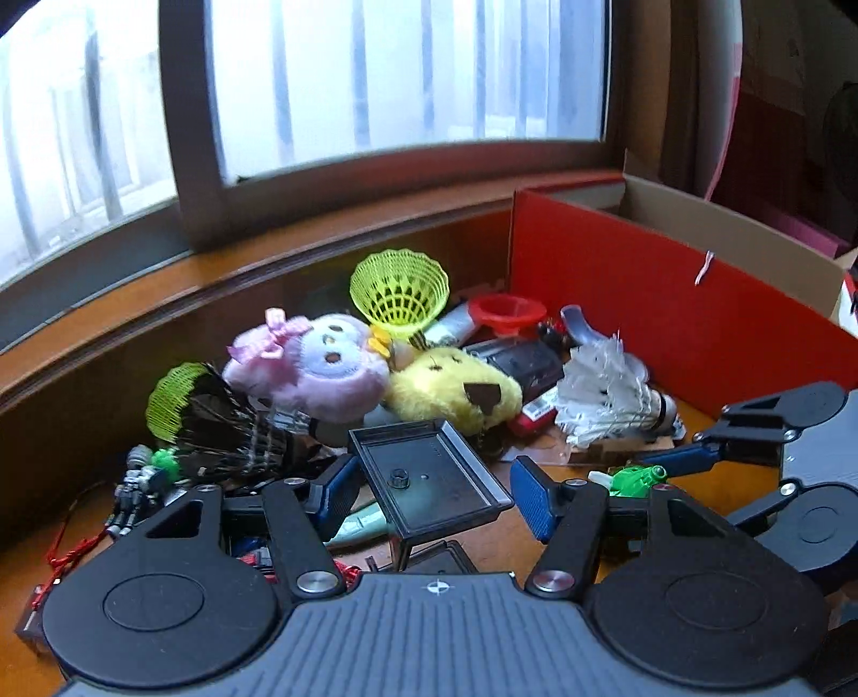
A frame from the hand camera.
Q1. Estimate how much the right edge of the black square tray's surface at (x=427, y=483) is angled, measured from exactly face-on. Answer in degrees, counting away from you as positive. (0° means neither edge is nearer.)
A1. 4

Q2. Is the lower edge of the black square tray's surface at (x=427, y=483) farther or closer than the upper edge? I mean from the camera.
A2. closer

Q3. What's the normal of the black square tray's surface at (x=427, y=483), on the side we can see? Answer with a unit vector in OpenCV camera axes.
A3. (0.06, -0.87, -0.49)

